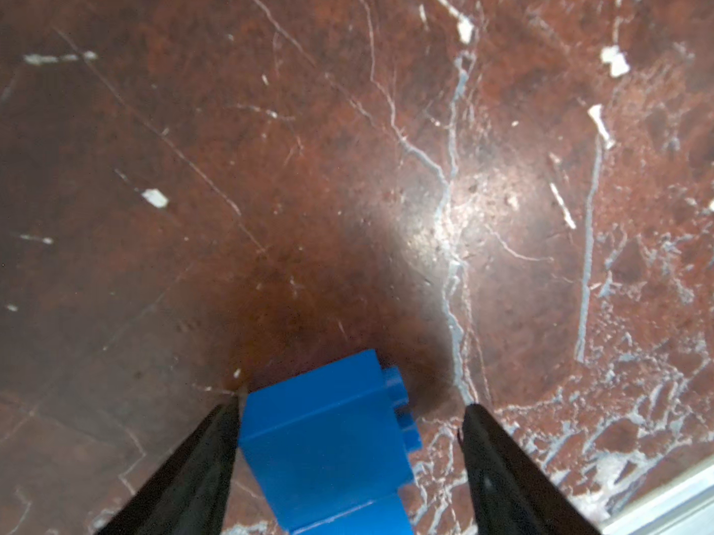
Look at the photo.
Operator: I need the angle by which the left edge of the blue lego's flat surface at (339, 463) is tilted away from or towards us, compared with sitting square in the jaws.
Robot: Towards us by 6°.
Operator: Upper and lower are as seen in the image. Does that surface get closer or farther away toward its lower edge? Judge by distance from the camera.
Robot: Farther away.
